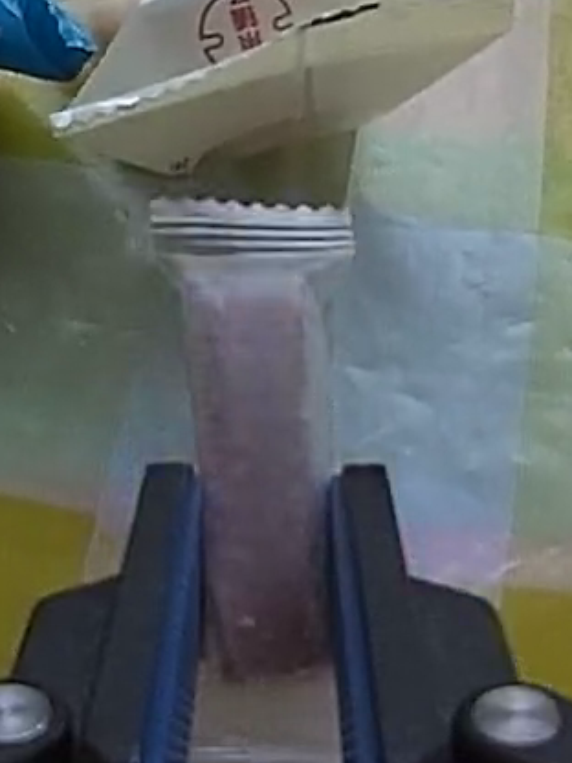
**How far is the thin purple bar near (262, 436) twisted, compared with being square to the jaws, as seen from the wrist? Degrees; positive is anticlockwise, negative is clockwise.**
4

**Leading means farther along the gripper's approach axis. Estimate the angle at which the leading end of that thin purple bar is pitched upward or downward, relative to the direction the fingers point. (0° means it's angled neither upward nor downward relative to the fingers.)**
55 degrees upward

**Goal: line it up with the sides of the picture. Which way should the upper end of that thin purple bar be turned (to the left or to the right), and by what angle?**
turn it 3 degrees to the right

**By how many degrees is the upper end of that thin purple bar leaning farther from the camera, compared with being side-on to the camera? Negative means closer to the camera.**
10

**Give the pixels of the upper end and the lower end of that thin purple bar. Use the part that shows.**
(249, 193) and (275, 677)

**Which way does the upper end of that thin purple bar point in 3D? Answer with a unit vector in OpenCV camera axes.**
(-0.06, -0.98, 0.21)

